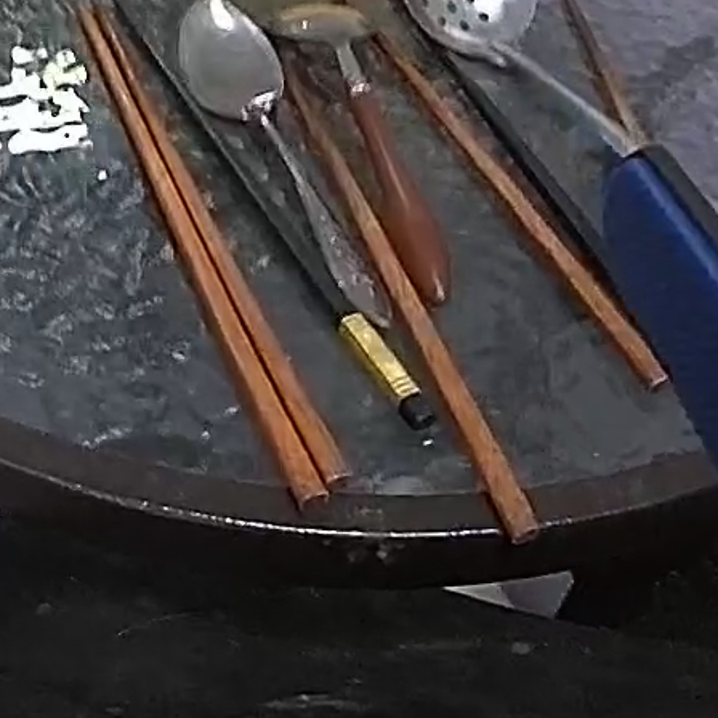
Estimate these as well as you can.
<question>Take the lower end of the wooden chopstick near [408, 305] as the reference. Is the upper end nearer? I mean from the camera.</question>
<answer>nope</answer>
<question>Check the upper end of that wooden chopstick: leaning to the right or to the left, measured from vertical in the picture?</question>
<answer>left</answer>
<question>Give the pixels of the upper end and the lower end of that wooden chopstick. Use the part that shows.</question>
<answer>[285, 68] and [530, 539]</answer>
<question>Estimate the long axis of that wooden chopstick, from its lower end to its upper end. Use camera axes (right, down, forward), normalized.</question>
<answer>(-0.33, -0.75, 0.58)</answer>
